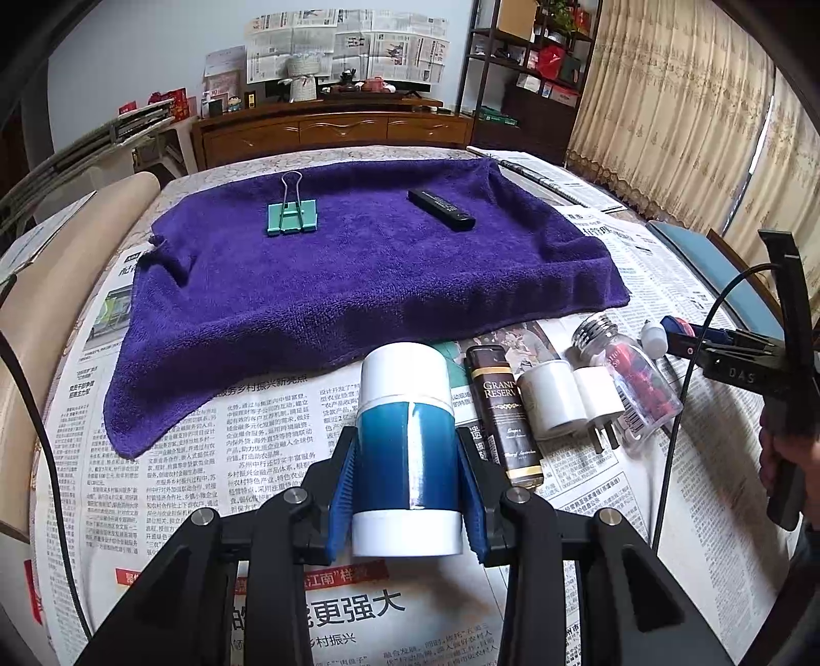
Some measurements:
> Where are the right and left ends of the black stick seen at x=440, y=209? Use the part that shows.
x=473, y=228 and x=408, y=191
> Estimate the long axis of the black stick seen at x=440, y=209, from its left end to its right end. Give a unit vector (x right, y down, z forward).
(0.59, 0.62, -0.52)
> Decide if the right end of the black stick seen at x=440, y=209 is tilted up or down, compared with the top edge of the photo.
down
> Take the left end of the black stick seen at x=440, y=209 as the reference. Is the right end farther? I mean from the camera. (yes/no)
no
